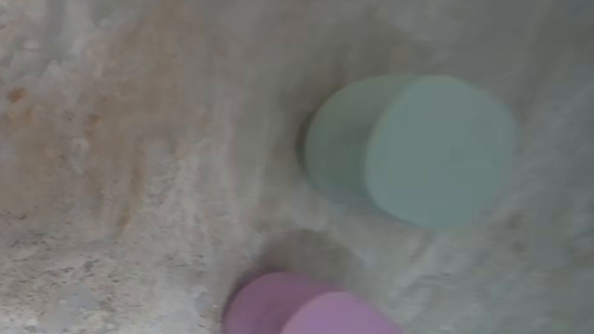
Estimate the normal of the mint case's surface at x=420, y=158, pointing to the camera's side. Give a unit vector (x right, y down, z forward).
(0.73, 0.20, -0.65)
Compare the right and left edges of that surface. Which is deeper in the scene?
right
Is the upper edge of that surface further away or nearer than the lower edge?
nearer
